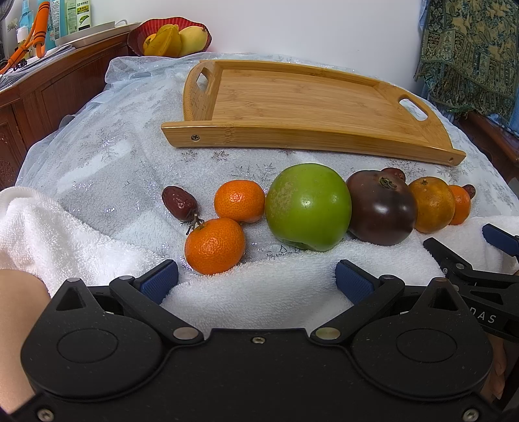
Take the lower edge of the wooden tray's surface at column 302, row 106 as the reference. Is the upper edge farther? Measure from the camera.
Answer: yes
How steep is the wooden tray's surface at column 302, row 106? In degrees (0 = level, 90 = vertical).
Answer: 4°
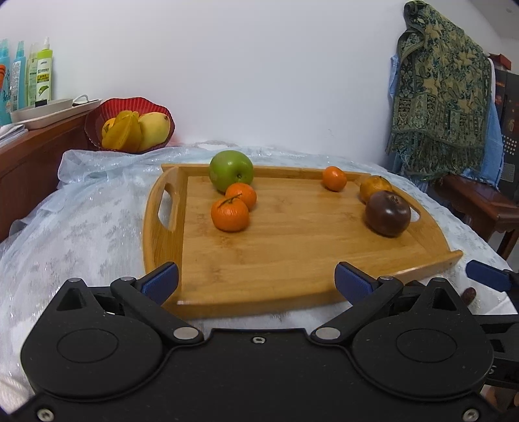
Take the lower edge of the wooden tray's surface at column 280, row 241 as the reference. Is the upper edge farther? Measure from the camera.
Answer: yes
